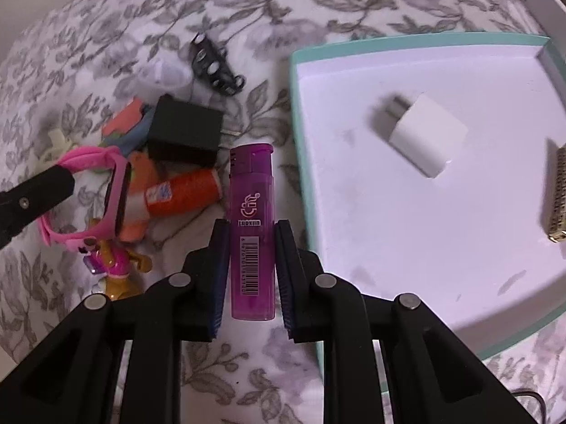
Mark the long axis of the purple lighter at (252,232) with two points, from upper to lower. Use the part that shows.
(249,144) and (255,320)
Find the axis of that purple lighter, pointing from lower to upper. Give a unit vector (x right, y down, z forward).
x=-0.05, y=-1.00, z=0.04
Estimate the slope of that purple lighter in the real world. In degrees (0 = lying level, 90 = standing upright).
9 deg
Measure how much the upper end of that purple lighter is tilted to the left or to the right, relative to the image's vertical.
2 deg to the left
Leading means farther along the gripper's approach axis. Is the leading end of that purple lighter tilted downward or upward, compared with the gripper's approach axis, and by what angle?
61 deg upward
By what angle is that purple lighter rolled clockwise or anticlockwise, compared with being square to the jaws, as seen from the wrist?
2 deg anticlockwise
